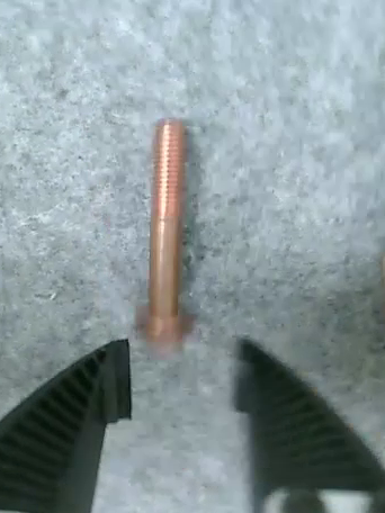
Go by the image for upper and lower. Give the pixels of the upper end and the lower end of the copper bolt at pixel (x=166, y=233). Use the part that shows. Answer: (x=171, y=119) and (x=162, y=343)
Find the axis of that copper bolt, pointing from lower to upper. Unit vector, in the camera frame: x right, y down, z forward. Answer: (0.06, -0.93, -0.37)
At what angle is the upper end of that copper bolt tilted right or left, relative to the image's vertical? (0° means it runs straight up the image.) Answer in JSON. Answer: {"direction": "right", "degrees": 2}
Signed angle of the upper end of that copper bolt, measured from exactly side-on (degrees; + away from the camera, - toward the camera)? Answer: -21
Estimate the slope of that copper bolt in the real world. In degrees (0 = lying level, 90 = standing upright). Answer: 3 deg
